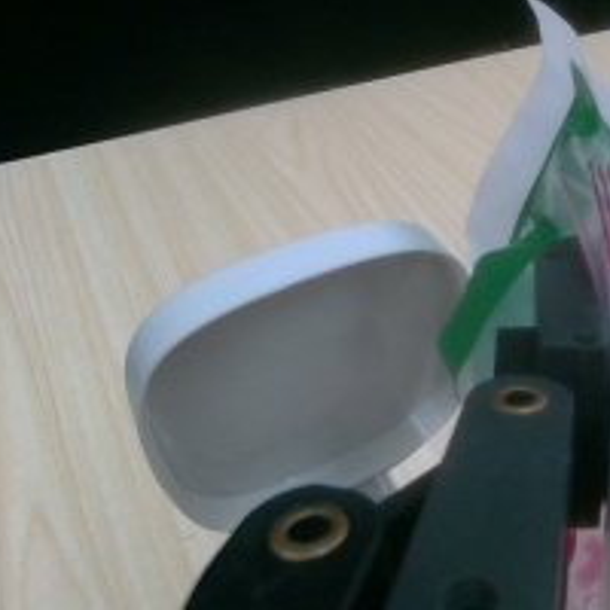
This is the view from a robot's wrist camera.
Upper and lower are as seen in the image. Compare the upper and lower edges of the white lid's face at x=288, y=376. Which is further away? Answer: The lower edge.
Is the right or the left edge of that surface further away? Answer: The right edge.
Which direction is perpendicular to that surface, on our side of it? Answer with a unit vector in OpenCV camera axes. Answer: (0.36, 0.67, -0.65)
